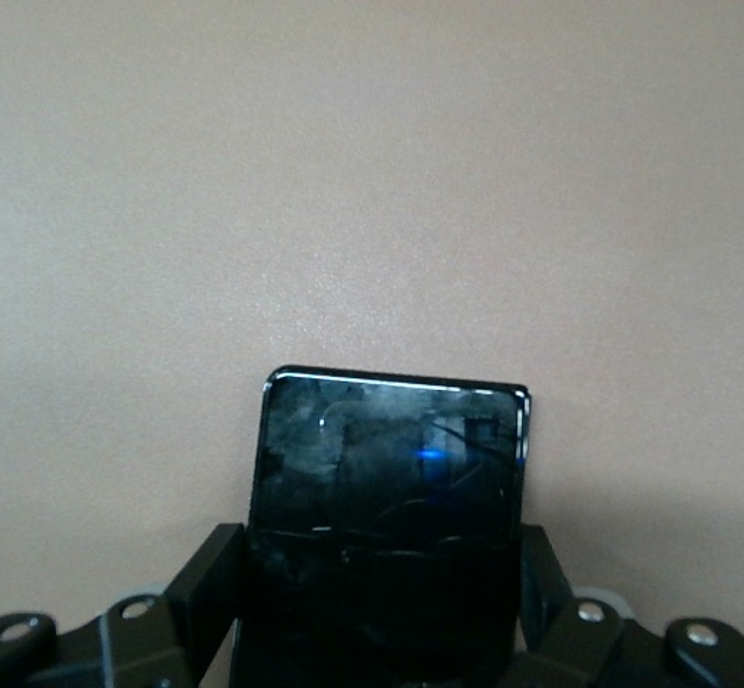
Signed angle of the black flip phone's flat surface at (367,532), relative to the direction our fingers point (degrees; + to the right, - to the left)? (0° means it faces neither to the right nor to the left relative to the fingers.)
-2

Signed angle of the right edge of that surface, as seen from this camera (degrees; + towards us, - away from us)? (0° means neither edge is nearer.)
7

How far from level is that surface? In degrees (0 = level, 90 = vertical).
1 degree

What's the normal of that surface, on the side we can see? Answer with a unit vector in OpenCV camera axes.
(-0.12, -0.12, -0.99)

